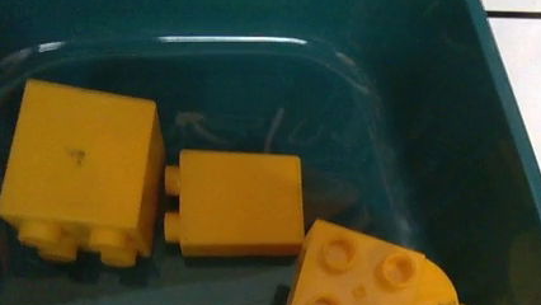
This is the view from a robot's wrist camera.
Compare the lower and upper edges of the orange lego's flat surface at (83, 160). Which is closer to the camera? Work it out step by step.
Normal (right, down, forward): (0.13, -0.40, -0.91)
Result: Lower.
